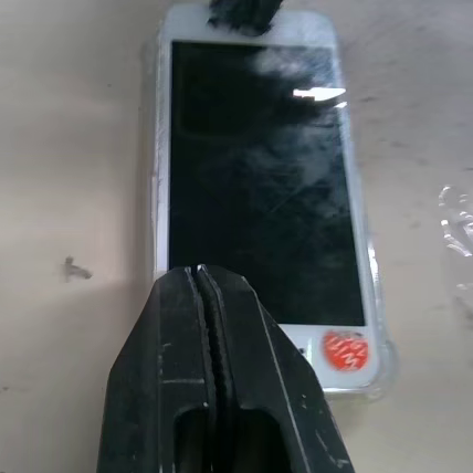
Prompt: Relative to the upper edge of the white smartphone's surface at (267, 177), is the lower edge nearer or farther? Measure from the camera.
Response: nearer

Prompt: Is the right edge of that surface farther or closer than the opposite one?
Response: farther

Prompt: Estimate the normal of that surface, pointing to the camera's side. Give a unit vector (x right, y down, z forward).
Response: x=0.20, y=-0.37, z=-0.91

